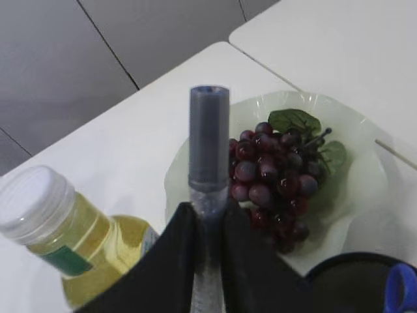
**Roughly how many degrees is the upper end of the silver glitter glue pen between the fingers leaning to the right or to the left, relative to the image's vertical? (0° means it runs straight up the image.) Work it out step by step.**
Ends: upper [209, 86]; lower [207, 312]
Result: 1 degree to the right.

